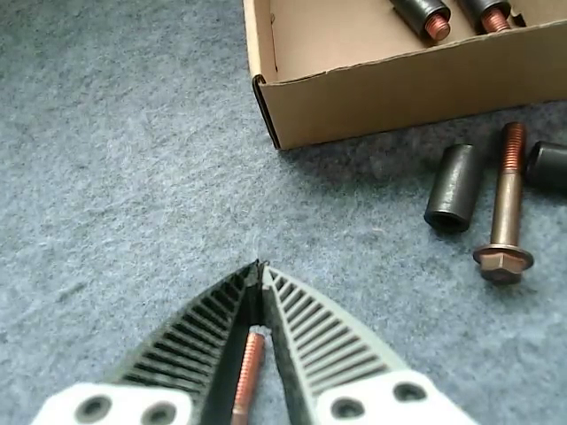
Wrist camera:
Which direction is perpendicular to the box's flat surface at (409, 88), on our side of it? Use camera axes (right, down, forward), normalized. [0.10, 0.91, -0.40]
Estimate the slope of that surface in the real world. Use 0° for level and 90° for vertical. 88°
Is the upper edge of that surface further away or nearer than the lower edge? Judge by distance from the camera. nearer
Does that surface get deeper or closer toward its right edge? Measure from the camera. deeper
